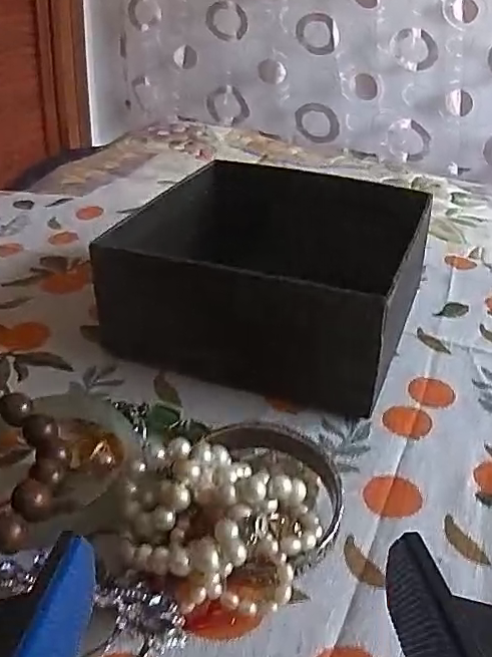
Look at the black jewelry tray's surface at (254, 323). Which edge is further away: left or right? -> The left edge
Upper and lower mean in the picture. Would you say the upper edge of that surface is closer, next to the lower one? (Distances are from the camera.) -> Yes
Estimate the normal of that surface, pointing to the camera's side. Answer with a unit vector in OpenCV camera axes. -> x=-0.38, y=0.50, z=-0.77
